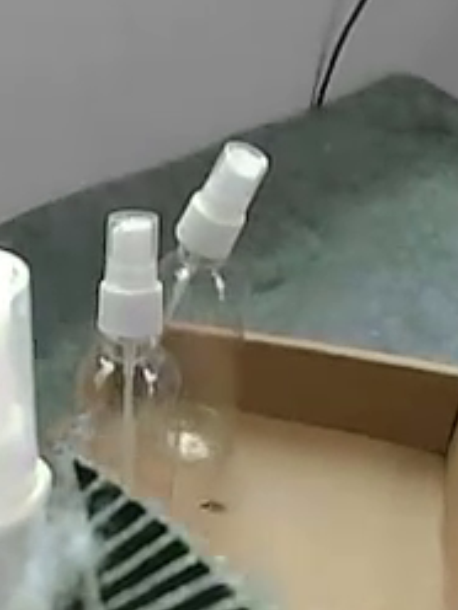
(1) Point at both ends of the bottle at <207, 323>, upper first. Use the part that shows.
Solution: <211, 142> and <203, 503>
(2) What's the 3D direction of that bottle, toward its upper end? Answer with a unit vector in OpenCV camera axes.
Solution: (0.03, -0.79, -0.62)
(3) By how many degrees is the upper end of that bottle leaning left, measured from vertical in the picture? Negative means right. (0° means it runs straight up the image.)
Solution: -1
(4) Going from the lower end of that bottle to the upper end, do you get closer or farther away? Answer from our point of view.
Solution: Closer
